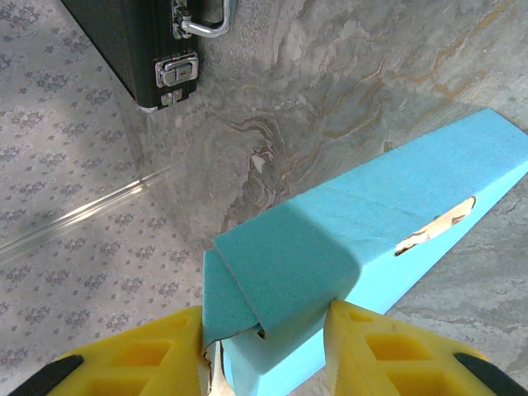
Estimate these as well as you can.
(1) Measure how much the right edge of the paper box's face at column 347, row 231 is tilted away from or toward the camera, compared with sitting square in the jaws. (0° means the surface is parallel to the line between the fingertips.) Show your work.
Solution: Normal (right, down, forward): x=0.02, y=-0.67, z=-0.74
Line between the fingertips: x=1.00, y=-0.02, z=-0.01
Result: away by 2 degrees
